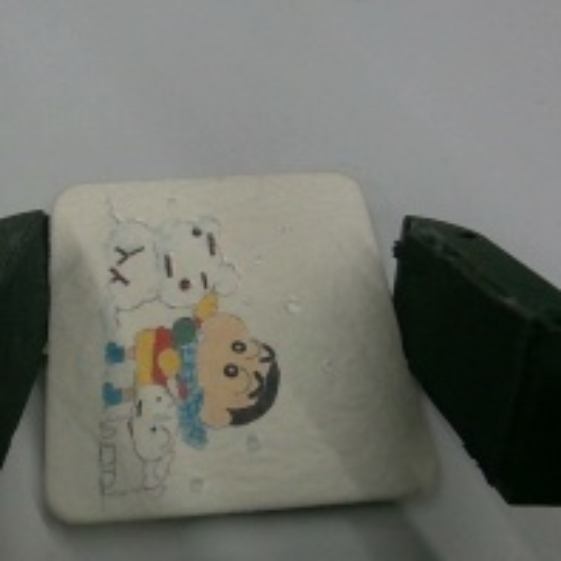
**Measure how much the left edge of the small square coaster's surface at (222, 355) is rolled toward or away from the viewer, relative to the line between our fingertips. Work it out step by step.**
Normal (right, down, forward): (0.16, -0.41, -0.90)
Line between the fingertips: (0.98, 0.00, 0.18)
Result: 0 degrees

